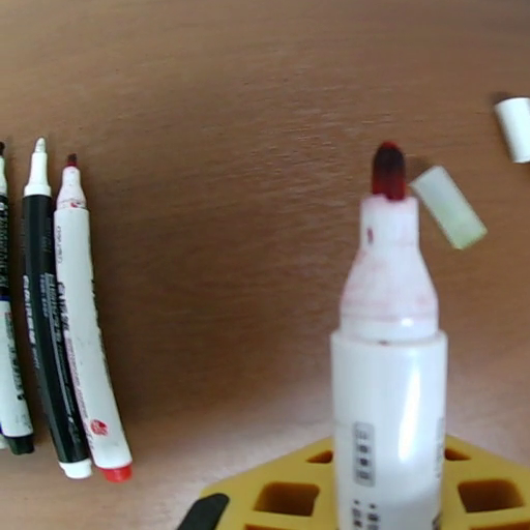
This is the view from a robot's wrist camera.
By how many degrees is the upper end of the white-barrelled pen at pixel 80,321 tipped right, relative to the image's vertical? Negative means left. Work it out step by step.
Ends: upper 72,154; lower 121,481
Result: -9
